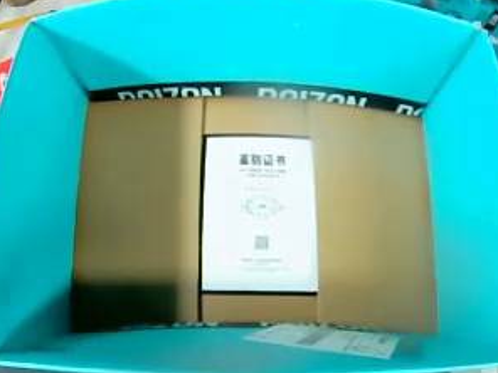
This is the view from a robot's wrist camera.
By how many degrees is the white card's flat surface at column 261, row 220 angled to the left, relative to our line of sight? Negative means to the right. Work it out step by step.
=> Normal (right, down, forward): [-0.01, -0.29, -0.96]
Result: -2
